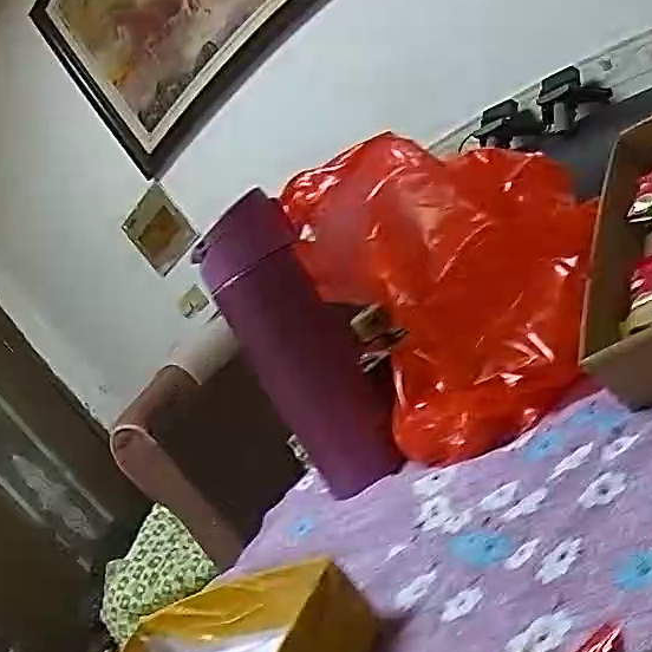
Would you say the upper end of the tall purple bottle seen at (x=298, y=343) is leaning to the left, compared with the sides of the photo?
Yes
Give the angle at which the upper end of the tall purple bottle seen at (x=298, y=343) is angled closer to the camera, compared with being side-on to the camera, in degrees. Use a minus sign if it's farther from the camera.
1
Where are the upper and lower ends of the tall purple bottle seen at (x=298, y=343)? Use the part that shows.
(x=224, y=204) and (x=377, y=482)
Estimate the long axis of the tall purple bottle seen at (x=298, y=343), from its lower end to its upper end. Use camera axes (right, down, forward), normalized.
[-0.49, -0.87, -0.02]
